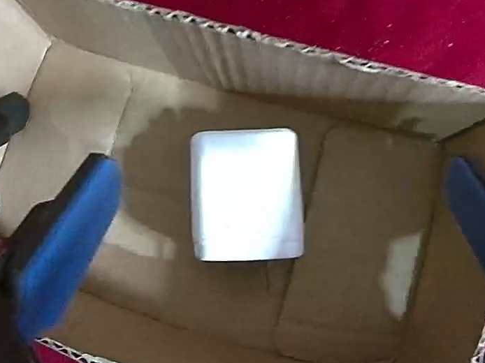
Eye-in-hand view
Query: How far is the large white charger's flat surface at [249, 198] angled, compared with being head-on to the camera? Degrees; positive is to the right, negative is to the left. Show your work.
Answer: Normal (right, down, forward): x=-0.09, y=-0.03, z=-1.00
Result: -4
